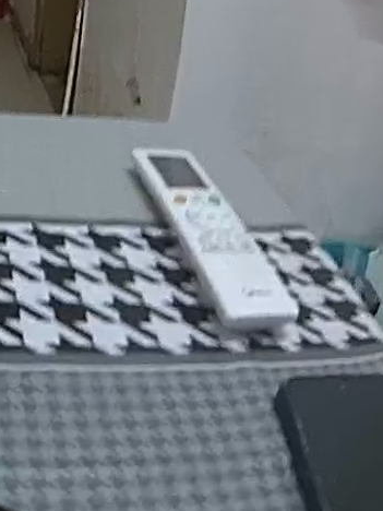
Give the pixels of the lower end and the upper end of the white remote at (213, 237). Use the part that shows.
(274, 337) and (146, 141)
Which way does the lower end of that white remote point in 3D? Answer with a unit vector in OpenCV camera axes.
x=0.37, y=0.58, z=-0.73
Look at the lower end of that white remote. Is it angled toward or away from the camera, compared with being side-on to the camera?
Toward the camera
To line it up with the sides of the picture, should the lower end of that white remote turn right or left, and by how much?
Turn it 33° left
